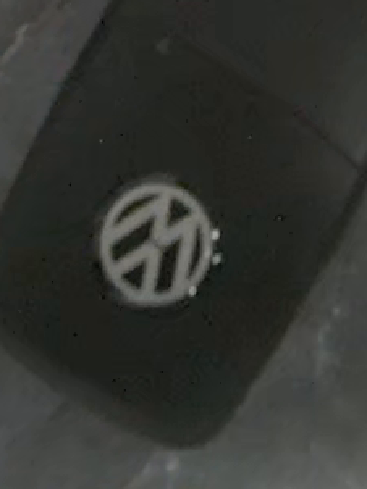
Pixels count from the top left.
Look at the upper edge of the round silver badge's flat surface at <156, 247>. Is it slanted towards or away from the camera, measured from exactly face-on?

Towards the camera.

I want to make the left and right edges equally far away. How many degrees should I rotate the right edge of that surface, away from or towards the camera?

Turn it 2° away from the camera.

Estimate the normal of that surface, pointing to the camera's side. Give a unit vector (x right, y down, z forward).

[-0.01, 0.25, -0.97]

